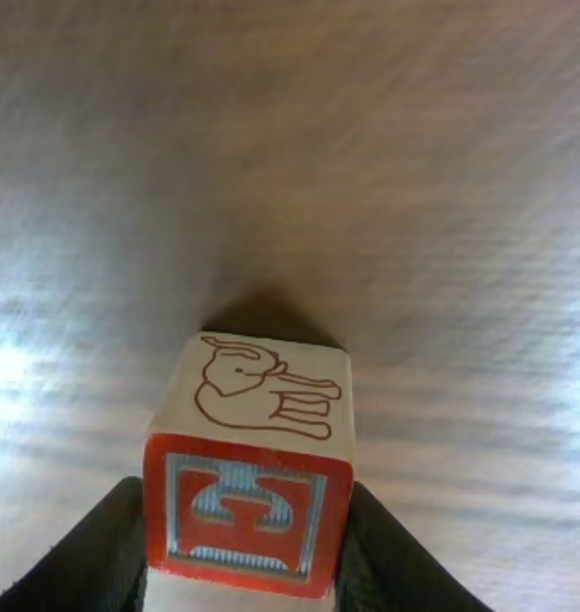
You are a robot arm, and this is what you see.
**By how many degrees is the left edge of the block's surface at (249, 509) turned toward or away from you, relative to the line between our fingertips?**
9 degrees away from me

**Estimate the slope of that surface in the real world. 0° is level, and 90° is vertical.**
12 degrees

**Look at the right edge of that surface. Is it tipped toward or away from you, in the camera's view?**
toward me

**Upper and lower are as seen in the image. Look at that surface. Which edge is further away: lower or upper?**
the lower edge

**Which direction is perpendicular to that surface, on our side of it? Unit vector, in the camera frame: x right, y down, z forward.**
(-0.07, 0.33, -0.94)

